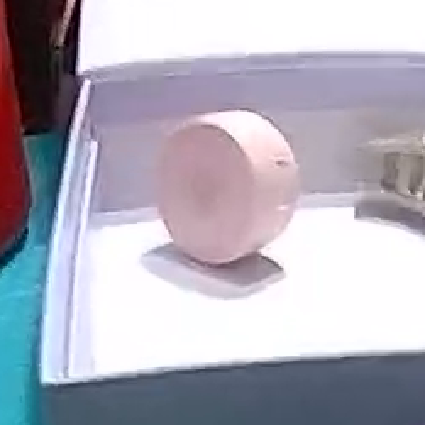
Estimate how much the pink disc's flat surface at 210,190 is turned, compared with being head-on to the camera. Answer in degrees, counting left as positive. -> 45
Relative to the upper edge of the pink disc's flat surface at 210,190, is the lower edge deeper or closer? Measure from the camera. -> deeper
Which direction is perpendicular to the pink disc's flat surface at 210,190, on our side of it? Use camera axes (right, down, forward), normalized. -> (-0.69, 0.21, -0.69)
